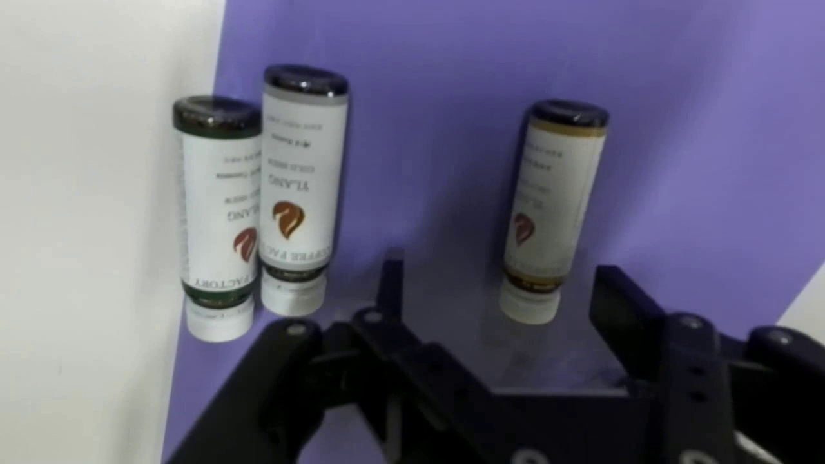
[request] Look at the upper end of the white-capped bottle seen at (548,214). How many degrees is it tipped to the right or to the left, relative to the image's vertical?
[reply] 13° right
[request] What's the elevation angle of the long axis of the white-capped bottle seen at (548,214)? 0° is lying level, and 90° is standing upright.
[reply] 2°
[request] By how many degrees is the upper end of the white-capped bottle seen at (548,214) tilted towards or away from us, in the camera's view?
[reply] 22° towards
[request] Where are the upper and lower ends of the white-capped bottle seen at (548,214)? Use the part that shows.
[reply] (574,101) and (524,322)
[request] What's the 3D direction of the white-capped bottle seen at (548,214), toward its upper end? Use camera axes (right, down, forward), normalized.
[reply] [0.08, -0.90, -0.43]
